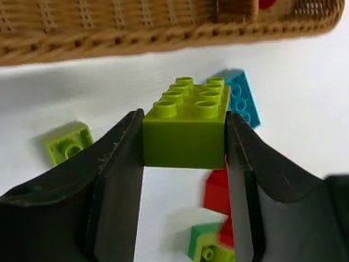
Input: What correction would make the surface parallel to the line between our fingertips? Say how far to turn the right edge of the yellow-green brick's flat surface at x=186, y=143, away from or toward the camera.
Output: Turn it 5° away from the camera
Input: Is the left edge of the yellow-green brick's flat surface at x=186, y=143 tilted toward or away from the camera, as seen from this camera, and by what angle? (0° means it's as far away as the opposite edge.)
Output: 8° away
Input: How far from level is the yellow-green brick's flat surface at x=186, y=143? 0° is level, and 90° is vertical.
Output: 41°
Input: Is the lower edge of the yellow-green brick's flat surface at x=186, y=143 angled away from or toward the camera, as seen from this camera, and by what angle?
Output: 20° away
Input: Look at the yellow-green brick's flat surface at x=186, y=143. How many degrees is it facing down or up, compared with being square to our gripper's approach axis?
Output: 41° up
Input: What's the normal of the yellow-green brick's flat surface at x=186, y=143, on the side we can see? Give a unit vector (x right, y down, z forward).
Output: (-0.16, 0.31, -0.94)
